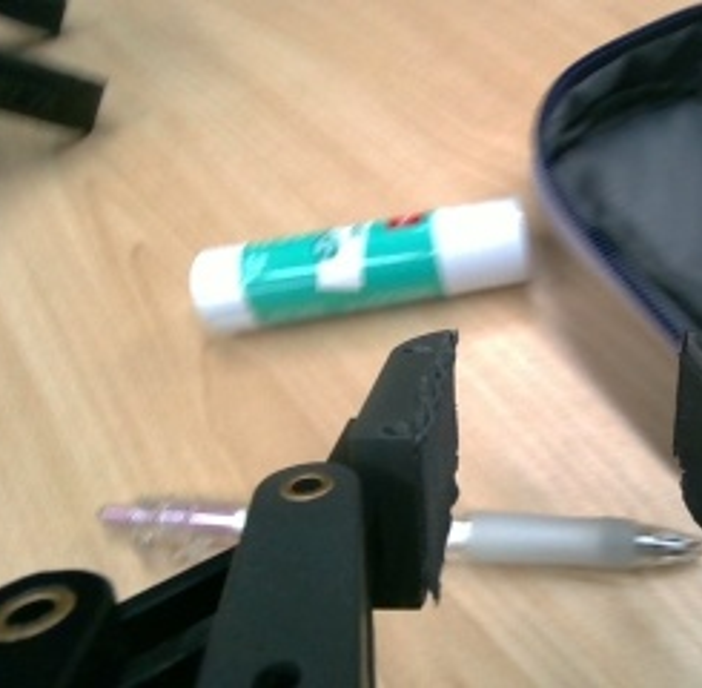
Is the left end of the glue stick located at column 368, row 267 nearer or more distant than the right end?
More distant.
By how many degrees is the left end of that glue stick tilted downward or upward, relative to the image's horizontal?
Down by 10°.
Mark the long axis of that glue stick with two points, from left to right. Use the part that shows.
column 192, row 296 and column 527, row 240
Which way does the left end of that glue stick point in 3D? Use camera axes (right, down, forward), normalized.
(-0.96, 0.17, 0.23)
